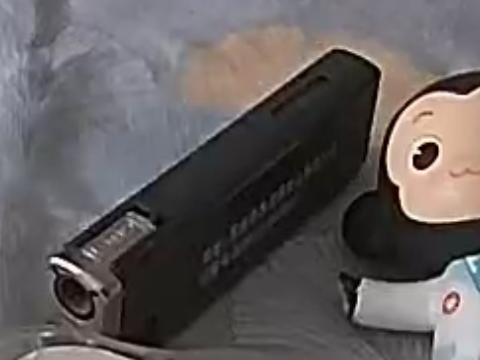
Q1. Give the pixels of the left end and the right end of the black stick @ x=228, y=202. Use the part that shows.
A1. x=76, y=334 and x=379, y=68

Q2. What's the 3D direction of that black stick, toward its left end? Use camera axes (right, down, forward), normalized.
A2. [-0.55, 0.48, -0.68]

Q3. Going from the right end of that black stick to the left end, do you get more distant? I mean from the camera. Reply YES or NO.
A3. NO

